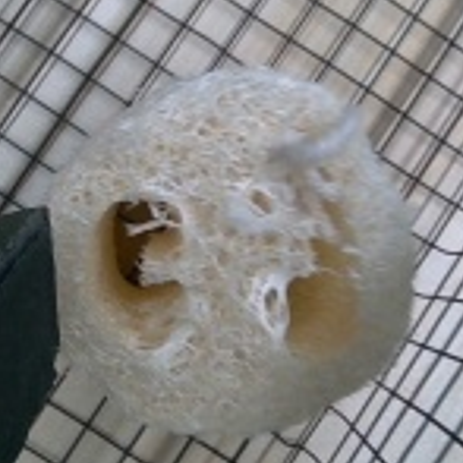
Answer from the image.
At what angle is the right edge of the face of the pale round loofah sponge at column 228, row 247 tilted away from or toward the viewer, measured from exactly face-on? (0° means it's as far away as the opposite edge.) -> toward the viewer by 3 degrees
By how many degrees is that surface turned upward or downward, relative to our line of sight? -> downward by 16 degrees
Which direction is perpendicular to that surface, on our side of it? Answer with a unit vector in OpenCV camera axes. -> (-0.04, 0.26, -0.97)
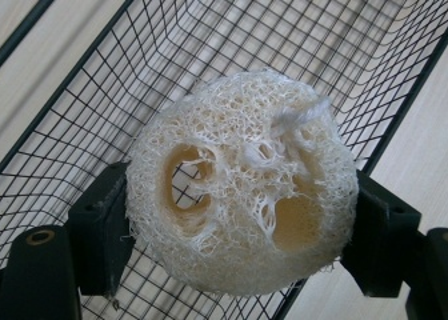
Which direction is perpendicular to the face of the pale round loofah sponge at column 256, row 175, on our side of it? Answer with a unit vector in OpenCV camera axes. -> (0.07, -0.03, -1.00)
